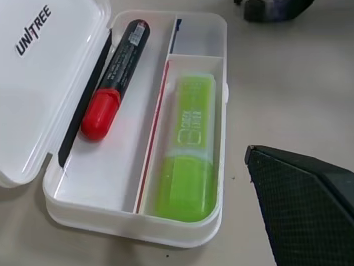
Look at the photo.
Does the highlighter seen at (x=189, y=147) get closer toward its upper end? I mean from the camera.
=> no
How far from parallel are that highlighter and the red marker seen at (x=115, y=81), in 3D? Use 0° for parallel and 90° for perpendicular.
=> 5 degrees
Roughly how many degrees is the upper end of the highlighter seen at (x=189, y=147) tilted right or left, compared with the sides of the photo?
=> right by 5 degrees
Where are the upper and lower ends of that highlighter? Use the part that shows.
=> (x=195, y=73) and (x=182, y=221)
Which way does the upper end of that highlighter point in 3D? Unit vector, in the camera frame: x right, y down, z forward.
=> [0.08, -0.69, 0.72]
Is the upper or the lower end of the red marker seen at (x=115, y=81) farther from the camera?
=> the upper end
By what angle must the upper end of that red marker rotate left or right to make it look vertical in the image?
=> turn it left by 24 degrees
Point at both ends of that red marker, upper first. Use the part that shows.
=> (x=142, y=20) and (x=89, y=139)
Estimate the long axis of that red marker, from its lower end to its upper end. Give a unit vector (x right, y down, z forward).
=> [0.17, -0.70, 0.70]
